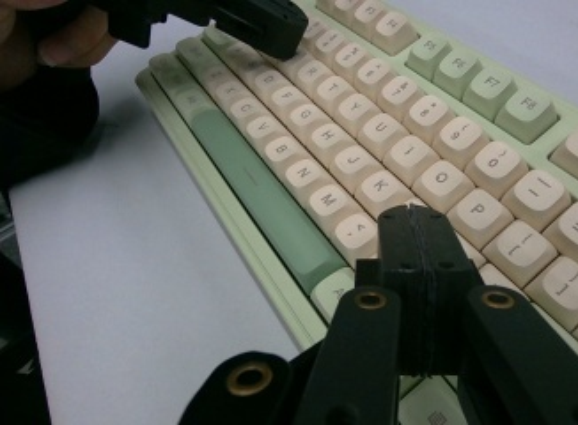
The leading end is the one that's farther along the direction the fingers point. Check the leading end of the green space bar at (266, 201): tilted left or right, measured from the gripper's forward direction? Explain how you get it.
Ends: upper (202, 112); lower (325, 282)
Axis, lower to upper (right, down, forward): (-0.46, -0.63, 0.62)
Fingers: (0.20, -0.31, 0.93)
Result: left
